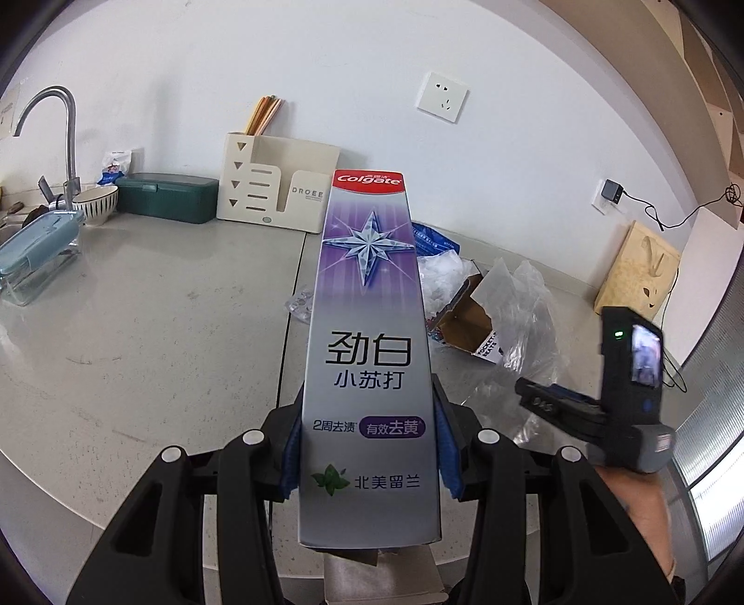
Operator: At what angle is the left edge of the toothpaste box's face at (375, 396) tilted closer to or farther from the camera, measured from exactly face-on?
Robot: 5 deg closer
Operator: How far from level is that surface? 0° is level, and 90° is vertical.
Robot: 27 deg
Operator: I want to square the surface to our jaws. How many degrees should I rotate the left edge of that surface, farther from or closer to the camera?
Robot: Turn it 3 deg farther from the camera
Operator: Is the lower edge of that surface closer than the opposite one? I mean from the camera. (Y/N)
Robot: Y
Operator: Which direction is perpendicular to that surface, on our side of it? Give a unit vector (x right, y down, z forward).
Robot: [0.07, -0.54, -0.84]
